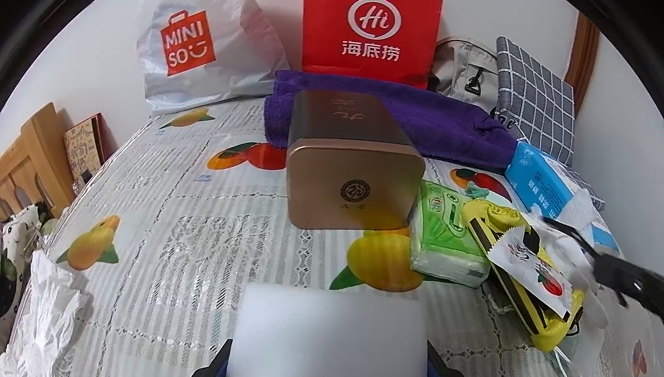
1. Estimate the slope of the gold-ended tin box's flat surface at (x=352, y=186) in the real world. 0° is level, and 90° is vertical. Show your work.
Normal (right, down, forward): (0.10, 0.57, -0.81)
Up: (0.09, -0.80, -0.60)
Result: 88 degrees
